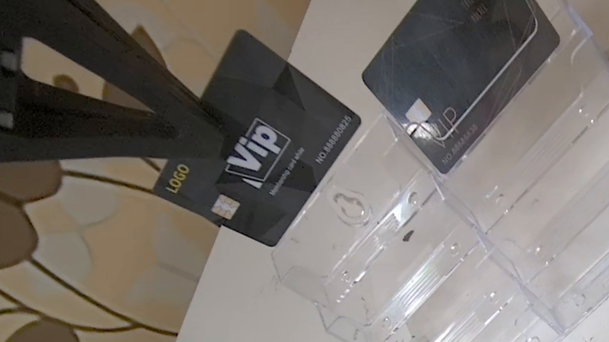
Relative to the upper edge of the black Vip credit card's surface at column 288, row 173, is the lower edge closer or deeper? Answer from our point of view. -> Deeper
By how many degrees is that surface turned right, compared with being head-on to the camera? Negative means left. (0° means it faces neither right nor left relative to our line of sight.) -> 4
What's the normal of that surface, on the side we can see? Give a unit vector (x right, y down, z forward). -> [0.07, 0.50, -0.86]
